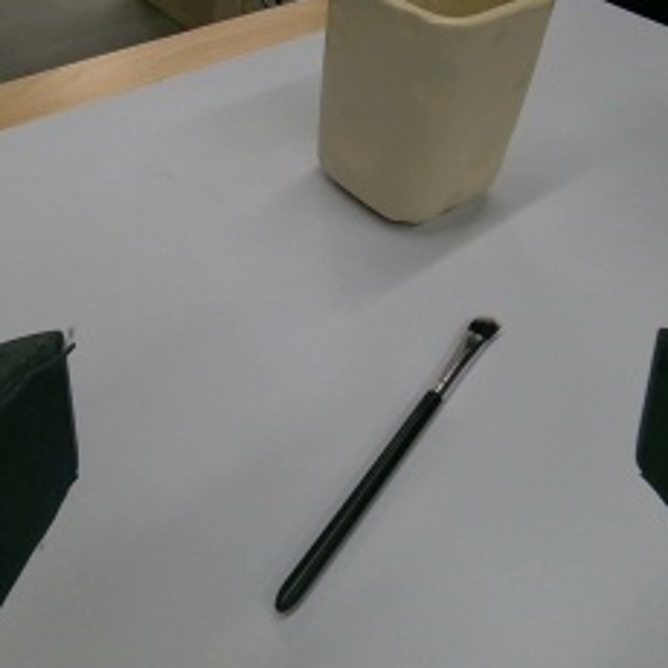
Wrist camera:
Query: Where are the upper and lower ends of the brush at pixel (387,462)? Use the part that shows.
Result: (491,318) and (278,612)
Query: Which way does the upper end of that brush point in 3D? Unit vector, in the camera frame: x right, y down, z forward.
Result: (0.55, -0.59, 0.59)
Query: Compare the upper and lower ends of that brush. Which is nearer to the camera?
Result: lower
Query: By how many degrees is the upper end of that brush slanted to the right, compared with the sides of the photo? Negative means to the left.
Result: 36
